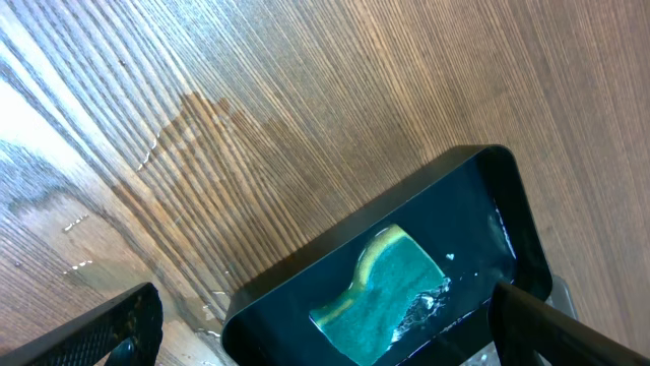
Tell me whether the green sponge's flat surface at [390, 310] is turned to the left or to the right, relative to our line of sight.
Right.
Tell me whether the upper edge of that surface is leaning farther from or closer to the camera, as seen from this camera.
Closer.
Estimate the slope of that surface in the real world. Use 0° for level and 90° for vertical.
1 deg.
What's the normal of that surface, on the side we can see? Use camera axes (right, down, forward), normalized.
[0.26, 0.25, -0.93]
